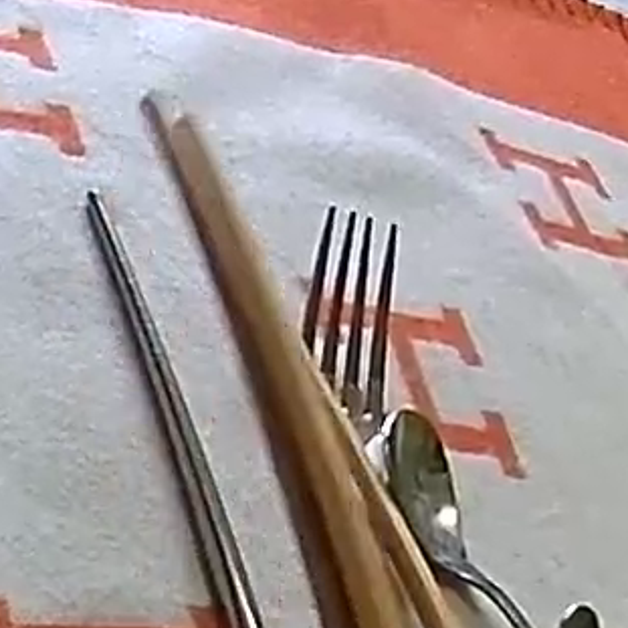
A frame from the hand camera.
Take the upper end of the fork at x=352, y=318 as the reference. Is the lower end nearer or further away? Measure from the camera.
Nearer
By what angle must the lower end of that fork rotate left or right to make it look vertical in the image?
Turn it 3 degrees left
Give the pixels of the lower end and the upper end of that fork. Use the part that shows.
x=356, y=429 and x=344, y=208
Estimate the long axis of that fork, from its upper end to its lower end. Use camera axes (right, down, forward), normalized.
[0.00, 0.70, -0.71]
